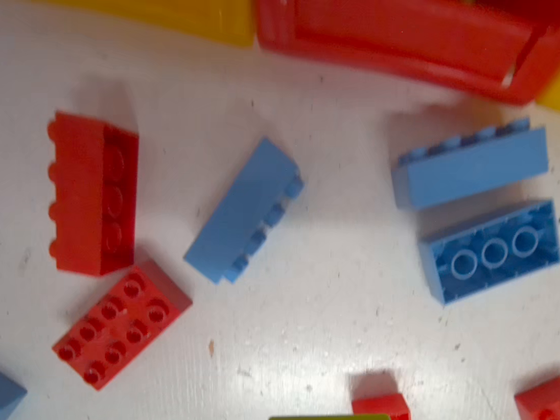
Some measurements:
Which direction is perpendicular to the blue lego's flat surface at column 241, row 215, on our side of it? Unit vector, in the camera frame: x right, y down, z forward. [-0.10, 0.03, -0.99]
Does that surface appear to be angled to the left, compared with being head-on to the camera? Yep
